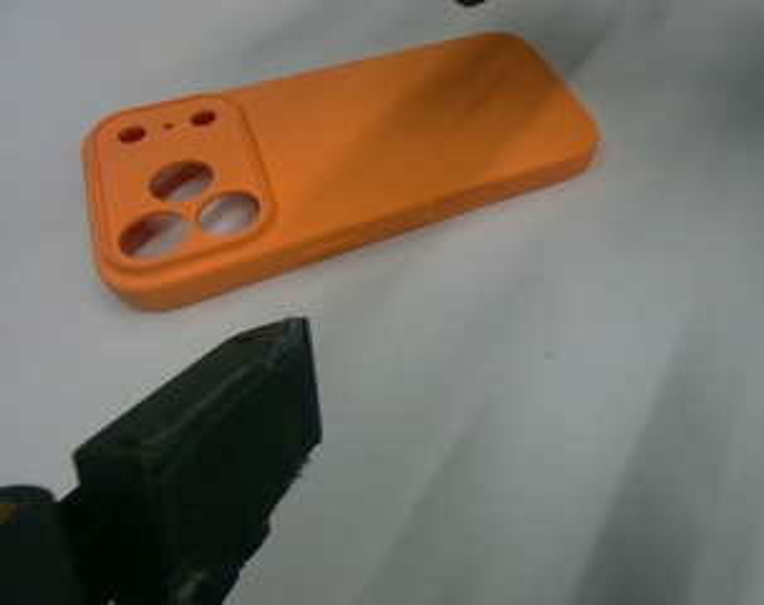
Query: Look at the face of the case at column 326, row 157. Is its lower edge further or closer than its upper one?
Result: closer
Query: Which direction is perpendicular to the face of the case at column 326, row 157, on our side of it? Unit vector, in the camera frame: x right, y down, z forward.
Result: (-0.13, -0.54, -0.83)
